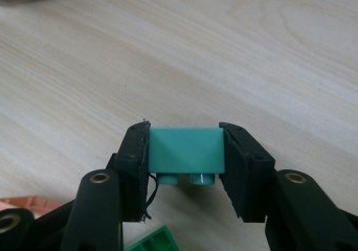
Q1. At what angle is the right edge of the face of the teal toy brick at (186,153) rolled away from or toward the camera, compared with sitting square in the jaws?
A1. away by 1°

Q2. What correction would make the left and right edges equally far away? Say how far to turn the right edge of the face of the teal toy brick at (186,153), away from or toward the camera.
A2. turn it toward the camera by 7°

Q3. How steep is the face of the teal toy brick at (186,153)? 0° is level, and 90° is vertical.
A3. 7°

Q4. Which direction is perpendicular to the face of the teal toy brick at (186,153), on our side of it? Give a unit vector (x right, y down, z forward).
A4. x=0.09, y=-0.22, z=-0.97

